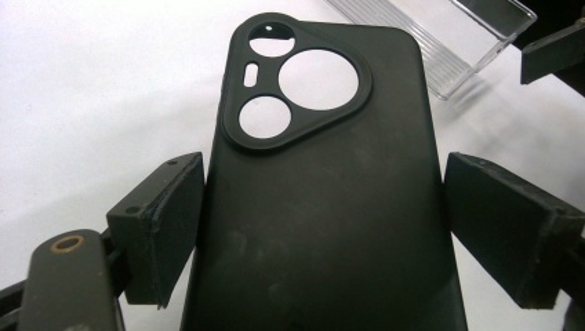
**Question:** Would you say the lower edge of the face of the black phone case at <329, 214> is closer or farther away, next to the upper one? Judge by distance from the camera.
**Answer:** closer

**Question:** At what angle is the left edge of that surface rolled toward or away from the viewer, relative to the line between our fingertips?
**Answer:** 2° toward the viewer

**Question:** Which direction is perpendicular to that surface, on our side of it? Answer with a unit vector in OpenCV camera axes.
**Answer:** (0.04, -0.35, -0.94)

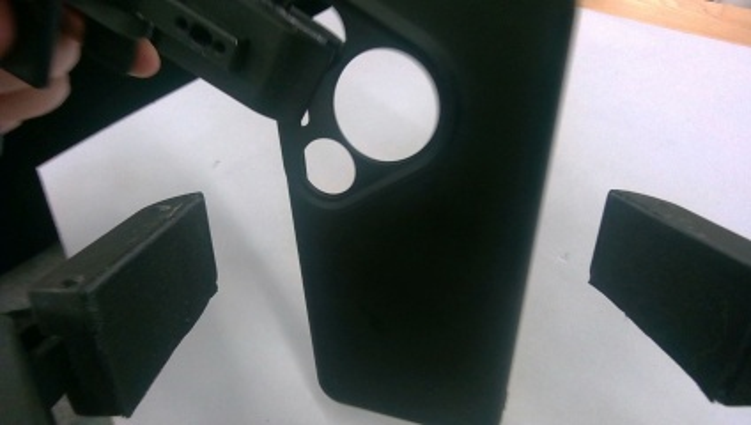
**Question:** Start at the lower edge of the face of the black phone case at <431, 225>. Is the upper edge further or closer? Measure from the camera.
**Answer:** closer

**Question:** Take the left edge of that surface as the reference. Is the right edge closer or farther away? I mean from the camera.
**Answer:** closer

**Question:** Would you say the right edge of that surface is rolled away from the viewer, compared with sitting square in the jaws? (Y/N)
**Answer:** N

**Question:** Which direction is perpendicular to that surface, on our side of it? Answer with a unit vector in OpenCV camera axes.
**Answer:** (-0.31, 0.48, -0.82)

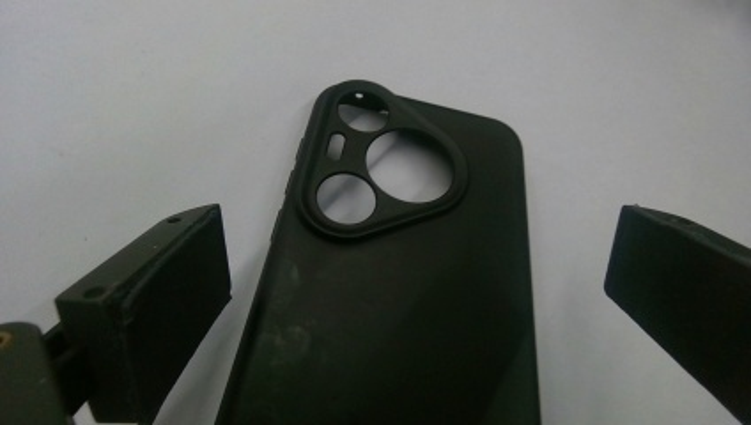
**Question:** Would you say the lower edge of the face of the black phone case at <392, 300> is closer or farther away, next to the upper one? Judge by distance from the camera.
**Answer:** closer

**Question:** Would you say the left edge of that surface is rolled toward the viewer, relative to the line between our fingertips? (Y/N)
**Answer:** Y

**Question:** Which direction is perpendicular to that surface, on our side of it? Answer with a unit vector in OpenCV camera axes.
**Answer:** (0.17, -0.47, -0.87)

